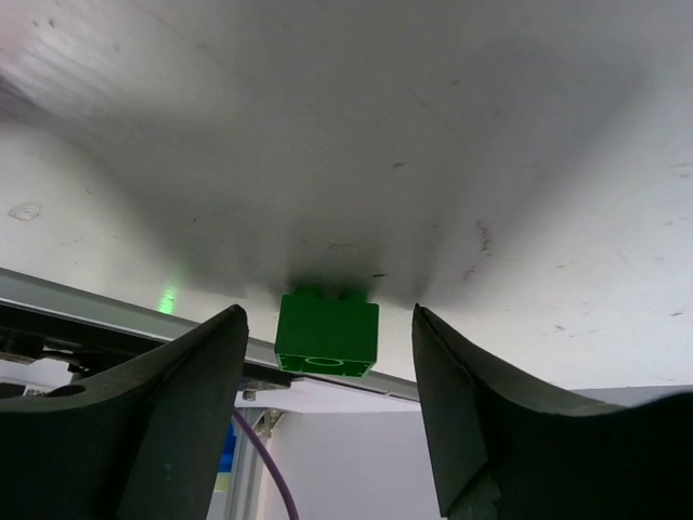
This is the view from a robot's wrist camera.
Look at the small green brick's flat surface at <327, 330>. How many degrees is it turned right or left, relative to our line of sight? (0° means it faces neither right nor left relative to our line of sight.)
1° right
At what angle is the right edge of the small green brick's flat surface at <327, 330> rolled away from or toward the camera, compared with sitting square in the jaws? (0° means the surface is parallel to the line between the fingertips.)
3° away
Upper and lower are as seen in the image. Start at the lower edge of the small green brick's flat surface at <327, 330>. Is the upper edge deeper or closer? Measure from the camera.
deeper
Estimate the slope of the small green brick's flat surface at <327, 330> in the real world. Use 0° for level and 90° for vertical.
89°
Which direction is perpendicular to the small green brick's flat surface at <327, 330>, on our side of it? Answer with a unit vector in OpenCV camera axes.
x=0.06, y=-0.42, z=-0.91
